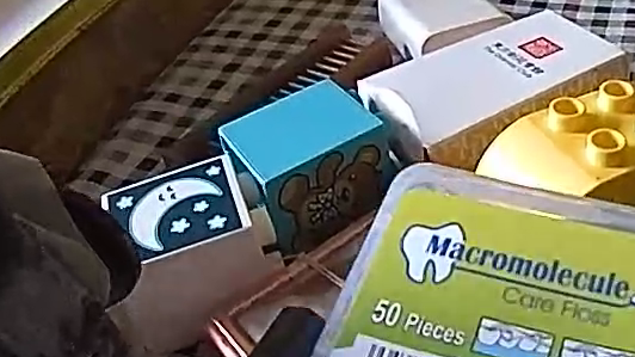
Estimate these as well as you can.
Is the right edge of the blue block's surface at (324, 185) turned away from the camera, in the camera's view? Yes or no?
Yes
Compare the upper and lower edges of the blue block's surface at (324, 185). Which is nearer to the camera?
Upper
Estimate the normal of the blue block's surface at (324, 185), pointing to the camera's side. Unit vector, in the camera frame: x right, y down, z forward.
[0.43, 0.27, -0.86]
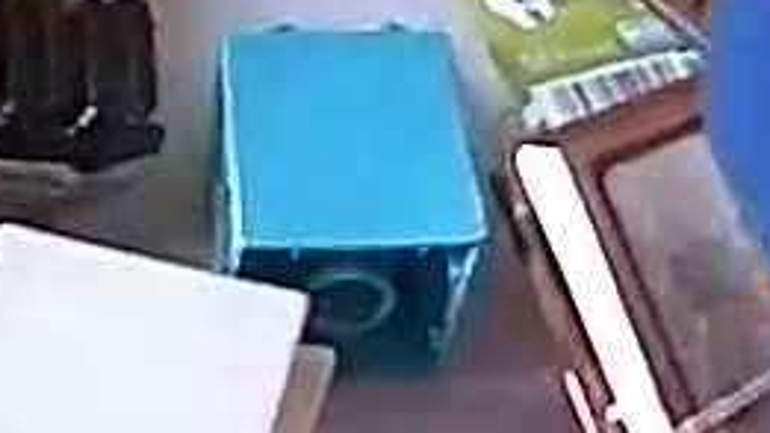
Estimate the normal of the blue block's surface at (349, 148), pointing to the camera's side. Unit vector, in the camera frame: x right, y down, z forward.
[0.14, -0.66, -0.74]
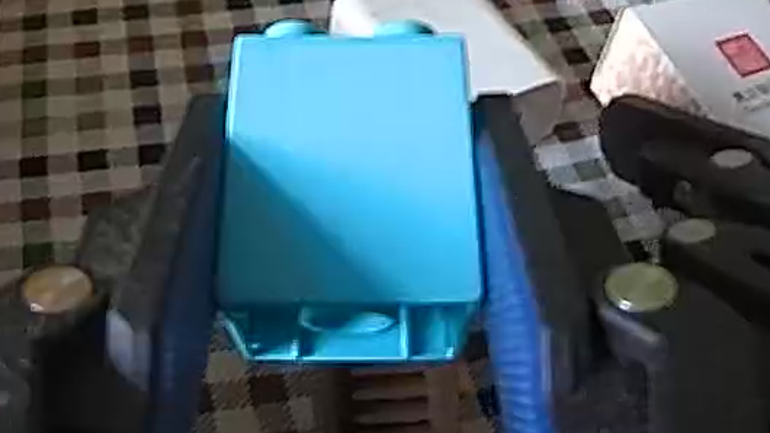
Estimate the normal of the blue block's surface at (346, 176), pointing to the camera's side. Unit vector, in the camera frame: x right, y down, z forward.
[0.03, -0.25, -0.97]
